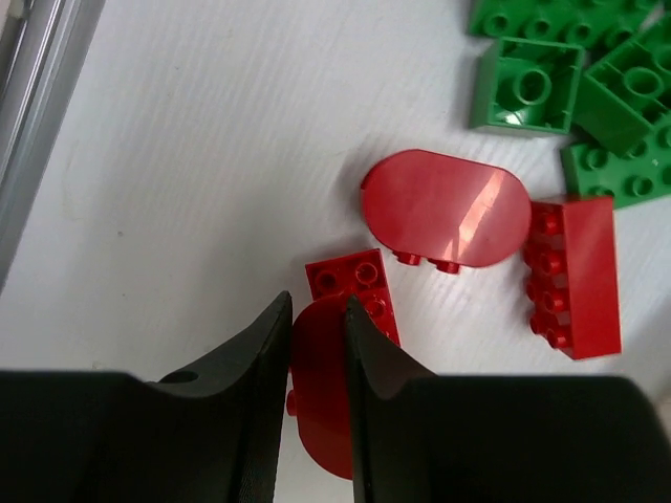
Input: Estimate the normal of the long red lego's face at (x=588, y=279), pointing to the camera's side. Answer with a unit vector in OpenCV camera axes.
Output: [-0.02, 0.16, -0.99]
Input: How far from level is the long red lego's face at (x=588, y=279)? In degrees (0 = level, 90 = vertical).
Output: 1 deg.
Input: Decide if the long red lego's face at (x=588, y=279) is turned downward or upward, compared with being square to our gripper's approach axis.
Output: Up.
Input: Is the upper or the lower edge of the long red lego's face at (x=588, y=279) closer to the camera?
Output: Upper.
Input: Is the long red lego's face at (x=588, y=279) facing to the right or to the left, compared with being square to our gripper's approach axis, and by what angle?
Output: 2 deg left.
